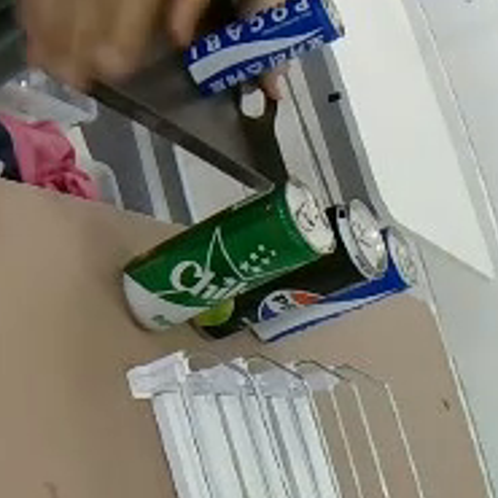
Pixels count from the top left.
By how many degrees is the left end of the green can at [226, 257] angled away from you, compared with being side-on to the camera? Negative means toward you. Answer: 31
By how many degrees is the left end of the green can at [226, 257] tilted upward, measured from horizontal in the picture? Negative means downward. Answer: -25
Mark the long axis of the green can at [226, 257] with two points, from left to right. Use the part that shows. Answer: [128, 305] and [325, 211]
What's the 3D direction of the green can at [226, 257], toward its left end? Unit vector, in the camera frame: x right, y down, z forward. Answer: x=-0.79, y=0.37, z=0.49
